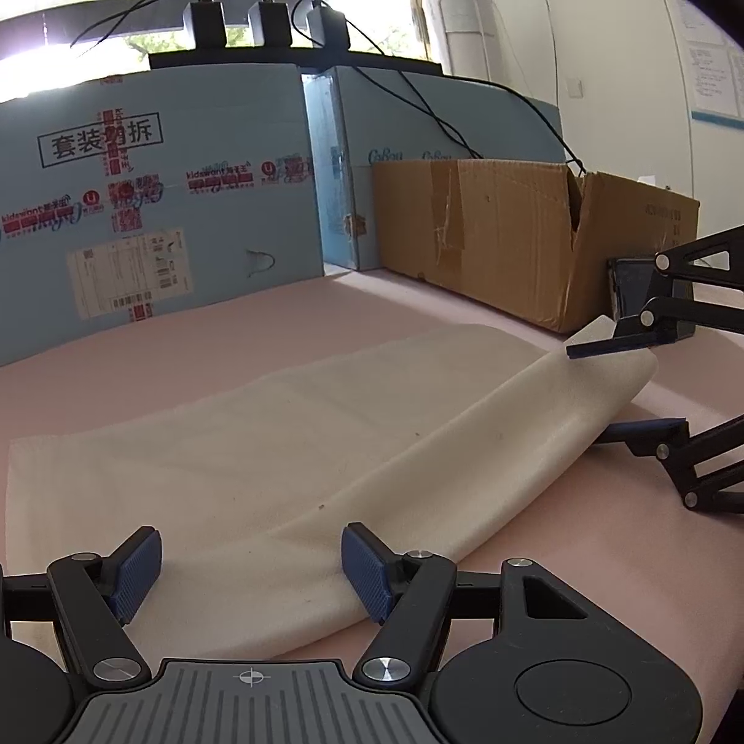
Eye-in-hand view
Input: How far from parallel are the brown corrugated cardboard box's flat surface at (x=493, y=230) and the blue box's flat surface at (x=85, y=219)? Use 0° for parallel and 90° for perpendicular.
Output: 82°
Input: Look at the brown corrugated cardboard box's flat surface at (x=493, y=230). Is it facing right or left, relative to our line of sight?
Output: left
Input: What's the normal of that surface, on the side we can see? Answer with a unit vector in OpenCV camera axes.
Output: x=-0.87, y=0.24, z=-0.42
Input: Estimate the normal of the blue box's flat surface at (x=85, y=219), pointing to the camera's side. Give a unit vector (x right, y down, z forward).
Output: x=0.60, y=0.30, z=-0.74
